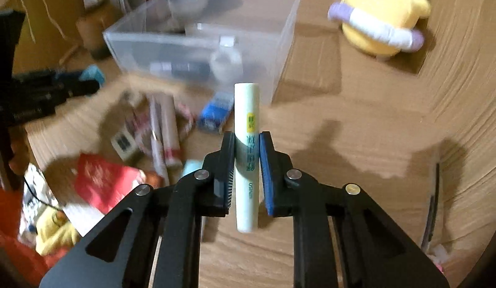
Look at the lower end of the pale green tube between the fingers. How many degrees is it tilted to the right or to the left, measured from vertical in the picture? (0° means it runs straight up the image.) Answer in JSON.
{"direction": "none", "degrees": 0}
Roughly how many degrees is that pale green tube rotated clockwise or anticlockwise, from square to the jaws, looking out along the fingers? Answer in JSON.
{"direction": "anticlockwise", "degrees": 1}
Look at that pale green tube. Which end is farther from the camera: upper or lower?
the lower end
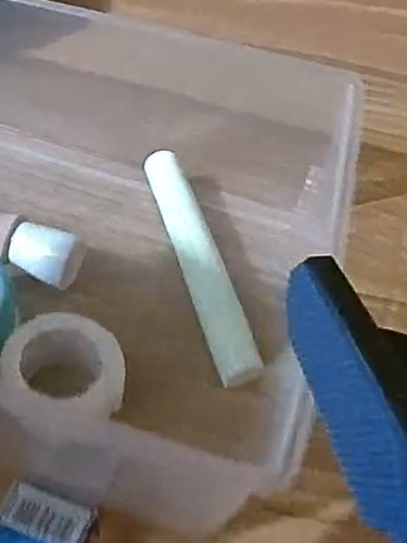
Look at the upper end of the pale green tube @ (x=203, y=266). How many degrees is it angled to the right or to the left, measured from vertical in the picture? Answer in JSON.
{"direction": "left", "degrees": 21}
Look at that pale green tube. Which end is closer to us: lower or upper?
the lower end
